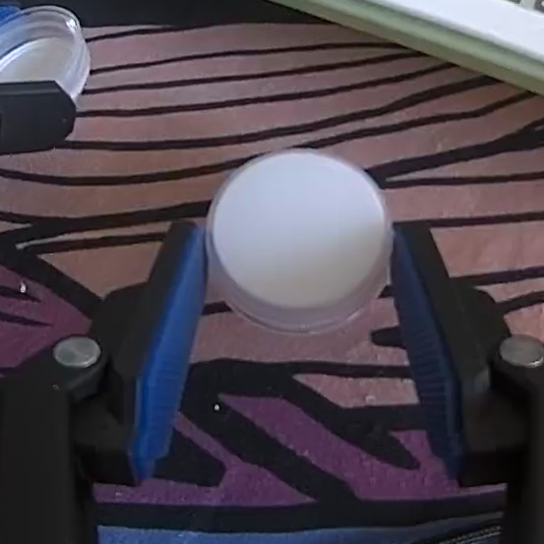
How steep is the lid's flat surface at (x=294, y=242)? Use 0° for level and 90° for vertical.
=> 5 degrees
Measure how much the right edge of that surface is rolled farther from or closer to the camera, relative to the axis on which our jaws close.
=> Closer to the camera by 1 degree
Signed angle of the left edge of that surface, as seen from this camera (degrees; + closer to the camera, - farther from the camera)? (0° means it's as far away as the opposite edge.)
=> -2
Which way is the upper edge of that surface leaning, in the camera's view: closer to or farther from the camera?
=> Farther from the camera
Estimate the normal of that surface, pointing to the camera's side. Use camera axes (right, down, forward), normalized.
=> x=-0.06, y=-0.35, z=-0.93
